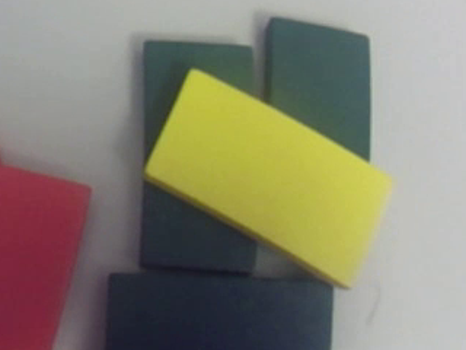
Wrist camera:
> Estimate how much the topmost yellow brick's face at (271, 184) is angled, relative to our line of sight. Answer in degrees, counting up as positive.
12
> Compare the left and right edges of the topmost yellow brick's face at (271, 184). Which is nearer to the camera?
Left.
